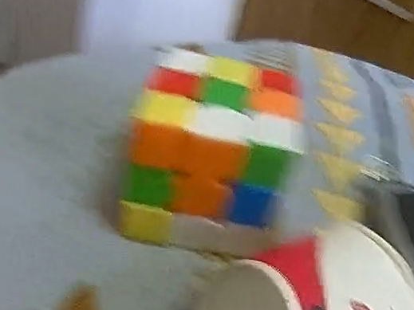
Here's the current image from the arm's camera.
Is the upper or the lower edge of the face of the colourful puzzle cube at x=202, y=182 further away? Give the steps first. Normal (right, down, forward): [-0.10, 0.59, -0.80]
Result: Lower.
